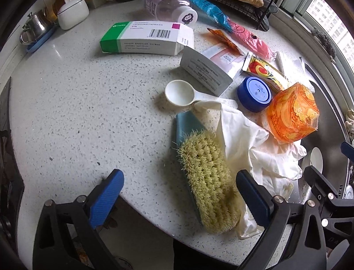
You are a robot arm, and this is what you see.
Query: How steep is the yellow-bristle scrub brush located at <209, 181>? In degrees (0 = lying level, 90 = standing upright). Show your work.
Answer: Ends: upper <191, 131>; lower <227, 231>
Axis, lower to upper (right, down, forward): x=-0.34, y=-0.93, z=0.16
Up: x=0.07, y=-0.25, z=-0.97
Result: 3°
